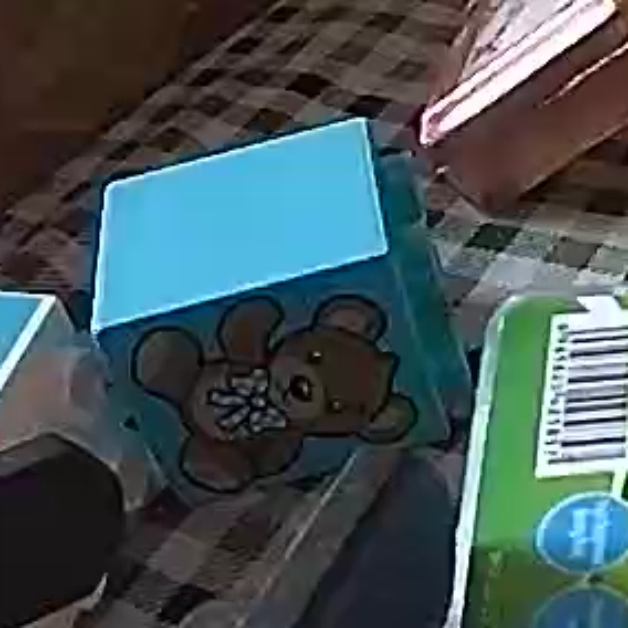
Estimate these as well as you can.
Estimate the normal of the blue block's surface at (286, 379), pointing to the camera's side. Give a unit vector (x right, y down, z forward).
x=0.04, y=0.60, z=-0.80
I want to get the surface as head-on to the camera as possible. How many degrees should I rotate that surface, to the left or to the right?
turn it left by 2°
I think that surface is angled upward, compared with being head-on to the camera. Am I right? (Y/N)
N
